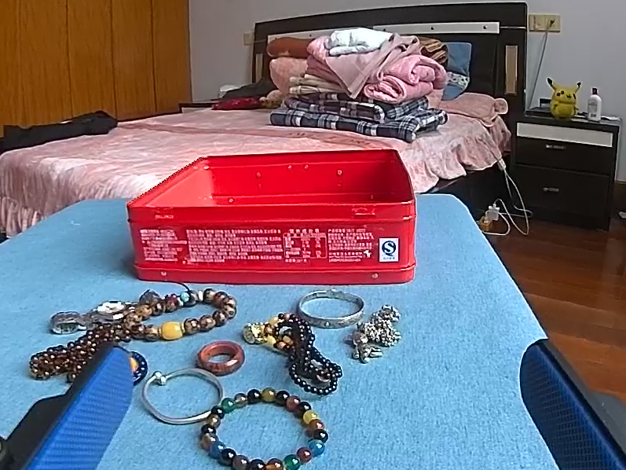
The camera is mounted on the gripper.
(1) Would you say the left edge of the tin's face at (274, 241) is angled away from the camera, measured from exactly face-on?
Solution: Yes.
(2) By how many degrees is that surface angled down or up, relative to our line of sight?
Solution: Down by 19°.
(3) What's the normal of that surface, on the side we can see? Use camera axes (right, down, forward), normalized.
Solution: x=-0.10, y=0.31, z=-0.95
